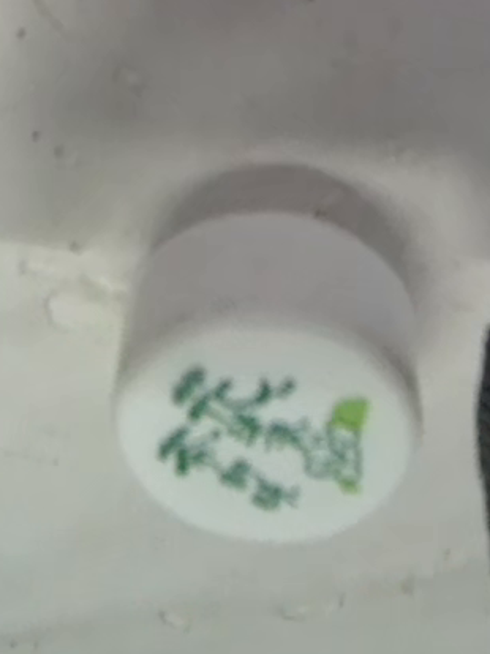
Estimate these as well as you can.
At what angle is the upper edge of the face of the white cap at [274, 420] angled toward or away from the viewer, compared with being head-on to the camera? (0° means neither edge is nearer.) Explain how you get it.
Normal (right, down, forward): [-0.04, 0.72, -0.70]
Result: Toward the viewer by 50°
